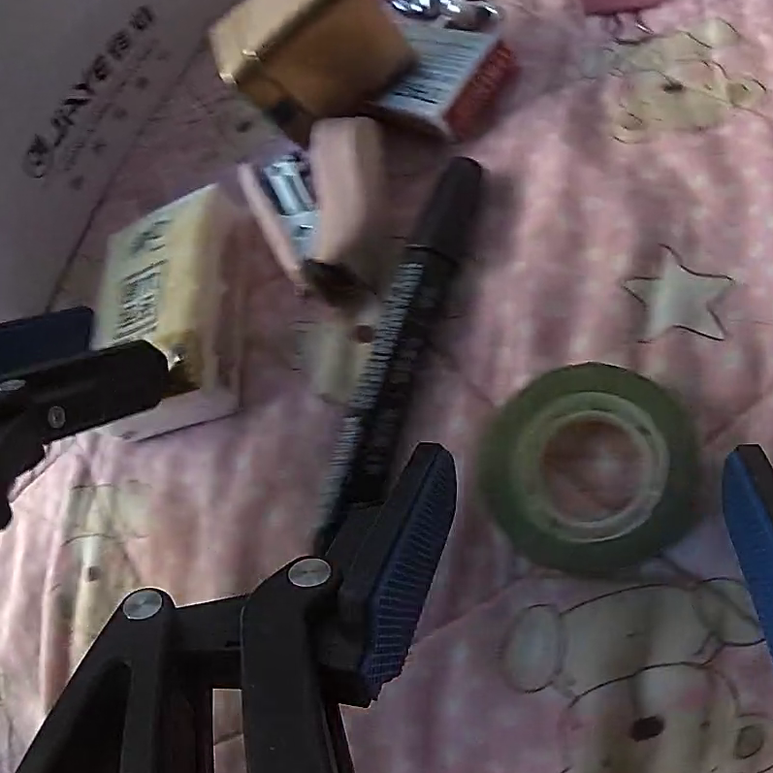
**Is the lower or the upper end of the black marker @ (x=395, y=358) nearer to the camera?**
The lower end.

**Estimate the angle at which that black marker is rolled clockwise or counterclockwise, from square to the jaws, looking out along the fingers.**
16° clockwise.

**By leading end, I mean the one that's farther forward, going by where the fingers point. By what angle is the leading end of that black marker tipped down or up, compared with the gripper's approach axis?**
48° up.

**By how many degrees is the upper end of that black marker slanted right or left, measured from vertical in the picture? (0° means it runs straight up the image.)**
19° right.

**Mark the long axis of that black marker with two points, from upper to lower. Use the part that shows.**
(x=472, y=159) and (x=333, y=560)

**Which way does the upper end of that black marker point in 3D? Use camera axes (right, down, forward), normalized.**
x=0.32, y=-0.92, z=0.22

